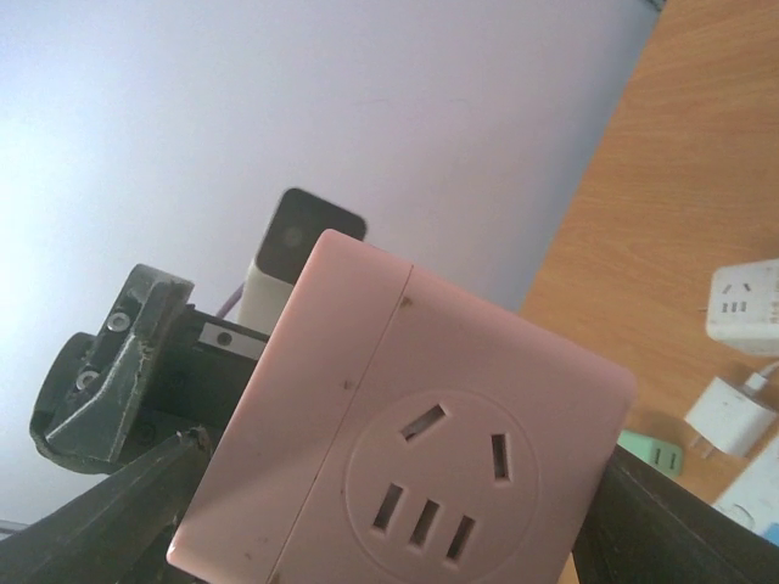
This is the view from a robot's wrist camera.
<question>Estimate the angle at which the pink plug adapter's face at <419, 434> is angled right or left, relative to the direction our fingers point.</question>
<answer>right by 5 degrees</answer>
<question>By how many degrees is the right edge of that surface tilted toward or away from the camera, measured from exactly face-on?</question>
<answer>away from the camera by 7 degrees</answer>
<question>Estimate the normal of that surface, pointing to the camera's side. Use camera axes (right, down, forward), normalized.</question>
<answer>[0.07, -0.08, -0.99]</answer>
